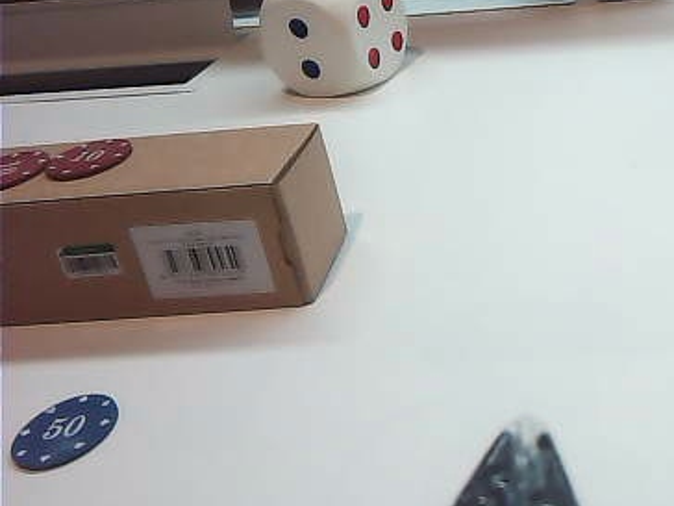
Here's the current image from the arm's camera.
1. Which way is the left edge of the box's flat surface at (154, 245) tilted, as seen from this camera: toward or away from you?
Away
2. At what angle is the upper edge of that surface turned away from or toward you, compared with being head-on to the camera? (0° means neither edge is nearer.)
Toward by 34 degrees
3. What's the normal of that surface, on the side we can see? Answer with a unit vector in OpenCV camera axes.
[-0.29, 0.52, -0.80]
